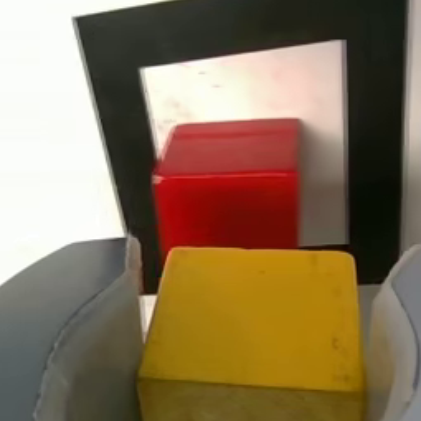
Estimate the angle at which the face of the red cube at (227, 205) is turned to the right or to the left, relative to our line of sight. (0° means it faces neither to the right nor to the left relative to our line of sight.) 6° to the left
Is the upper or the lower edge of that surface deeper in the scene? the lower edge
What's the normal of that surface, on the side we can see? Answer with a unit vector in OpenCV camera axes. [-0.11, 0.45, -0.88]
